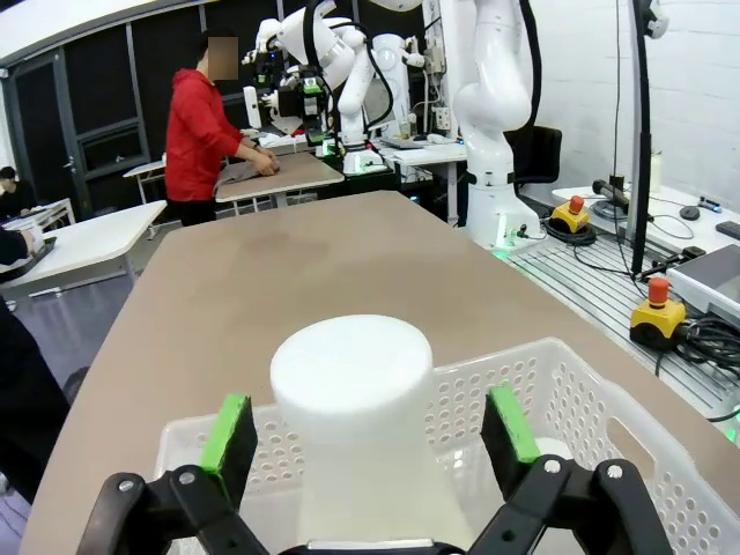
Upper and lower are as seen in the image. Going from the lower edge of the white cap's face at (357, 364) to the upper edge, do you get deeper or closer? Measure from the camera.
Deeper
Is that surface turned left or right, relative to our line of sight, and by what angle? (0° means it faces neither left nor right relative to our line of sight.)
Left by 8 degrees
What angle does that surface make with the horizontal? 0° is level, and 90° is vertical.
3 degrees
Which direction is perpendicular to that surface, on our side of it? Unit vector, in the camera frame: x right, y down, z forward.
x=-0.07, y=-0.89, z=-0.45
